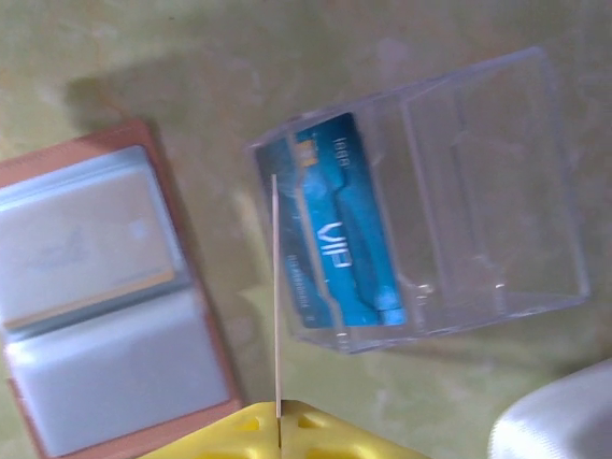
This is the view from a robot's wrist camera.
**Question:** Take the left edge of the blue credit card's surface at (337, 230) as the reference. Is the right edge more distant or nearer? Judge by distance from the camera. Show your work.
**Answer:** Normal (right, down, forward): (-0.52, 0.19, -0.83)
Result: nearer

